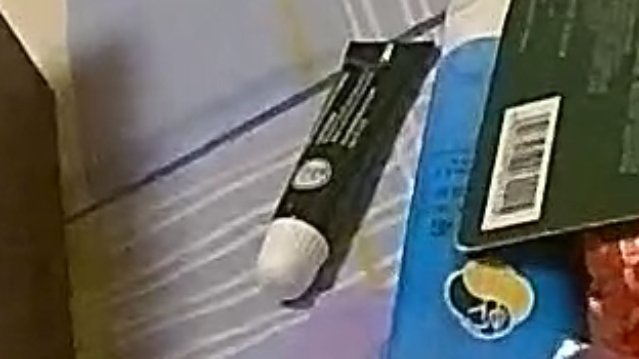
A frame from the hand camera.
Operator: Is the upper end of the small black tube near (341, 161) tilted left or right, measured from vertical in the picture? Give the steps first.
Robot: Ends: upper (406, 19); lower (279, 304)
Result: Right.
